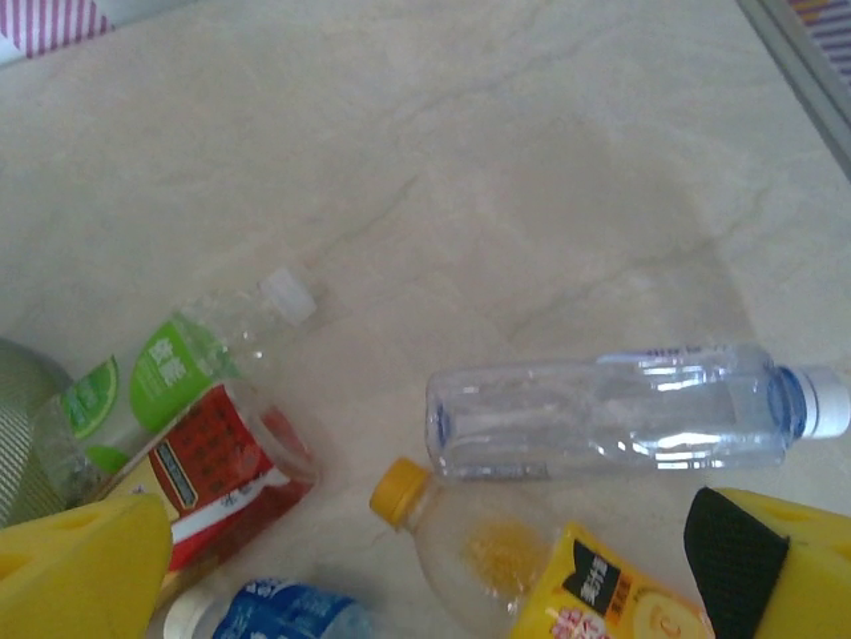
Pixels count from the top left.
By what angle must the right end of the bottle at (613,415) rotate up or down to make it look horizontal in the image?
Turn it 5° down.

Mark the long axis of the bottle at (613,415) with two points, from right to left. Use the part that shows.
(849,395) and (426,431)

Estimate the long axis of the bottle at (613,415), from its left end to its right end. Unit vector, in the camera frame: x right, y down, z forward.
x=0.98, y=-0.12, z=-0.16

